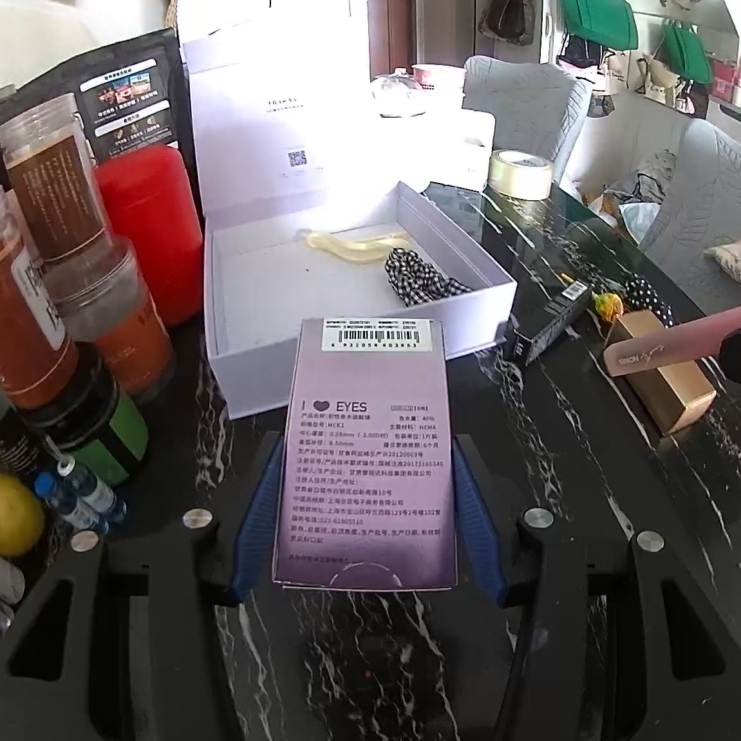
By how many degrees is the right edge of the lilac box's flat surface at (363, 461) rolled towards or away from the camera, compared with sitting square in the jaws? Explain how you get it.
Normal (right, down, forward): x=0.03, y=-0.48, z=-0.87
Line between the fingertips: x=1.00, y=0.00, z=0.03
Result: 0°
